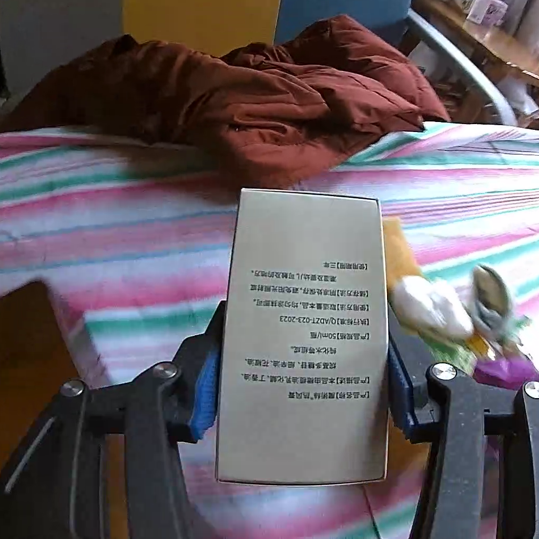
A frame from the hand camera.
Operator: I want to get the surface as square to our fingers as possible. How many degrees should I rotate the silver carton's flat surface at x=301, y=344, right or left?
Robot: turn it 7° left
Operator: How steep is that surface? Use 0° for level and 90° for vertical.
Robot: 8°
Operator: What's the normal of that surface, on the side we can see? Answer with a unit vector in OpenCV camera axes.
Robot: (0.02, -0.34, -0.94)
